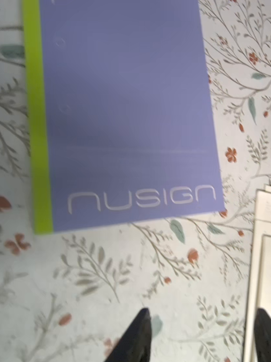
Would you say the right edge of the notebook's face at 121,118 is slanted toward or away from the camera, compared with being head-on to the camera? Away
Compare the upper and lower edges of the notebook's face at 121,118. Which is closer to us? Lower
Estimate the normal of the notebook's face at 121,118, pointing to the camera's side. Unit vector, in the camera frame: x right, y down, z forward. (0.27, -0.18, -0.95)
